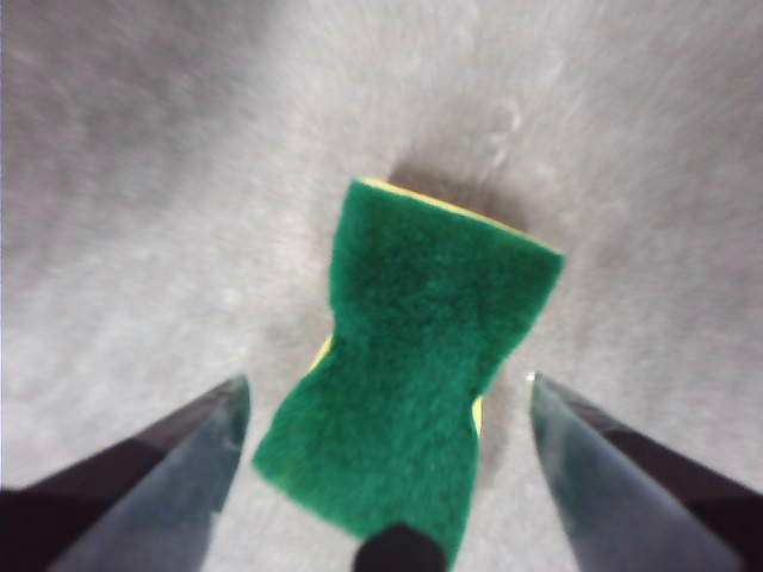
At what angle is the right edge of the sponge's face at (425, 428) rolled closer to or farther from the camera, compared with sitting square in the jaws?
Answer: 2° closer
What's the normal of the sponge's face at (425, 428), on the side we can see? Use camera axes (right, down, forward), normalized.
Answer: (-0.05, 0.04, -1.00)
